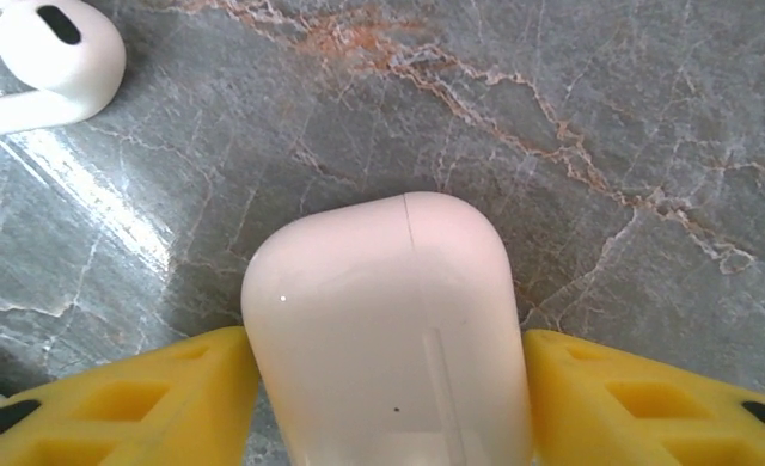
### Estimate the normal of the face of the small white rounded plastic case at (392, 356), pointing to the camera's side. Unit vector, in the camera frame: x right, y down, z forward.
[-0.02, 0.32, -0.95]

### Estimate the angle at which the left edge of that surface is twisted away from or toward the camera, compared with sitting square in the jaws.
away by 1 degree

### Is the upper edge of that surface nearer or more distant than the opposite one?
nearer

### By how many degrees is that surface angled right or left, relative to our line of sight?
0 degrees

